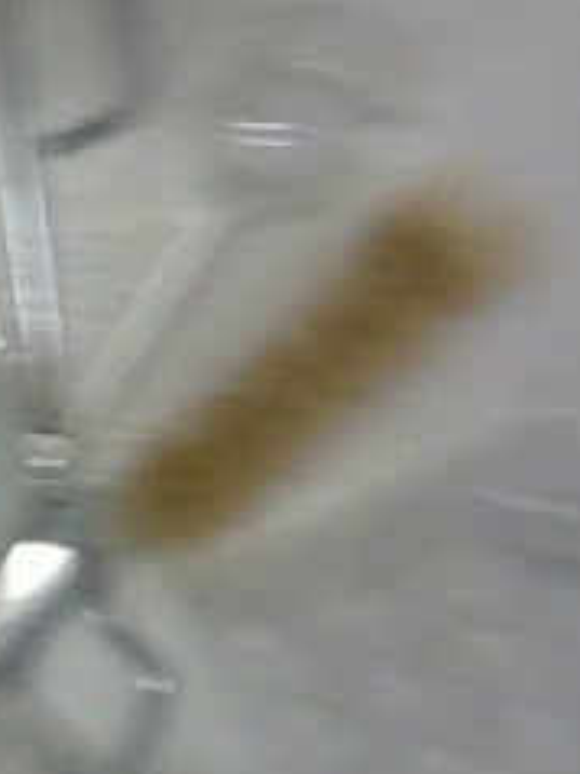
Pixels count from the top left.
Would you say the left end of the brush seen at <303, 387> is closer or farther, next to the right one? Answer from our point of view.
closer

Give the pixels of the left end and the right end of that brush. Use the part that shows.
<133, 543> and <497, 210>

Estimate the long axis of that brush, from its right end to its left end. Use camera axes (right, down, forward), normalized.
[-0.67, 0.69, -0.27]

